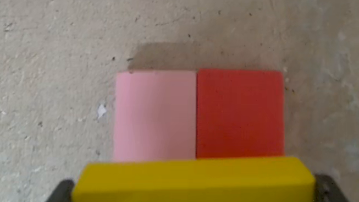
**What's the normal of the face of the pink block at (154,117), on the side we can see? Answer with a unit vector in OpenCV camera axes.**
(-0.12, 0.11, -0.99)

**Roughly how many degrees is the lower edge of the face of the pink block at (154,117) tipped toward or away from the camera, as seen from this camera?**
9° away from the camera

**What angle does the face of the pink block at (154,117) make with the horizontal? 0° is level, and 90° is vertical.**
0°

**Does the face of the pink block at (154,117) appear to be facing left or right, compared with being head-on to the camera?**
Left

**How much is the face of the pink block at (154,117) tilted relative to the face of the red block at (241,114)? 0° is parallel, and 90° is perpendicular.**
2°

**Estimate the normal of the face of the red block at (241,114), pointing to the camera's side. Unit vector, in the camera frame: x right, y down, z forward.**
(-0.09, 0.09, -0.99)

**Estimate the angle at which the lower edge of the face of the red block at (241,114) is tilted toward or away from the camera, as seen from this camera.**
7° away from the camera

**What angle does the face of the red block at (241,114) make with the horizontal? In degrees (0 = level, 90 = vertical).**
2°

